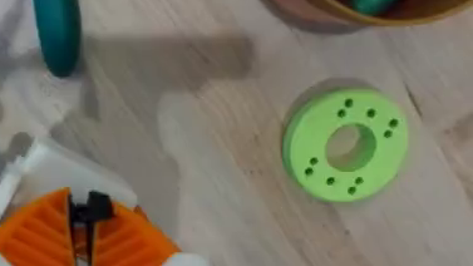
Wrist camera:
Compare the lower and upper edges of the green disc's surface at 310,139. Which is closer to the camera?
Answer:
upper
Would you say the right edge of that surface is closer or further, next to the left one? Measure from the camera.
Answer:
further
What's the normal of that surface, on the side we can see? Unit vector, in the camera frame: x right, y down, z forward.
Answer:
(0.28, 0.16, -0.95)
